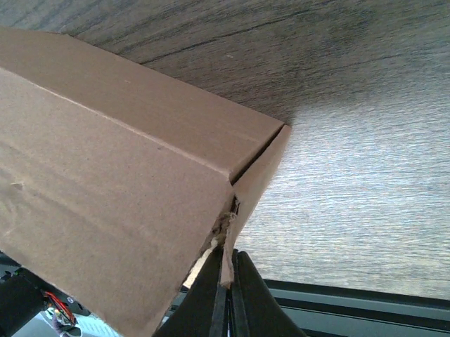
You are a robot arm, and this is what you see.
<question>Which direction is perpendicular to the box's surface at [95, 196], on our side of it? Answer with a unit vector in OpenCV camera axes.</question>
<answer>(-0.13, -0.23, -0.96)</answer>
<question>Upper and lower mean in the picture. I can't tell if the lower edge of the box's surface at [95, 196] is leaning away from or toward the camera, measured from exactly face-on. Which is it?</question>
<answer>Toward.</answer>
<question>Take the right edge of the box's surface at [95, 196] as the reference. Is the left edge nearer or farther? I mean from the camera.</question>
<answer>Farther.</answer>
